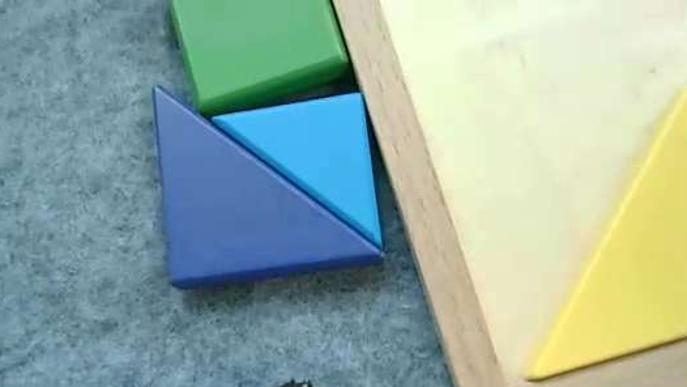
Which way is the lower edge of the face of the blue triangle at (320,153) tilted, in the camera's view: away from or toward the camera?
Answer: toward
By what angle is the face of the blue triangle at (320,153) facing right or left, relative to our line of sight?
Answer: 8° left
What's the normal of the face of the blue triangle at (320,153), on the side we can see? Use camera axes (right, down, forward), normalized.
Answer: (-0.10, -0.26, -0.96)
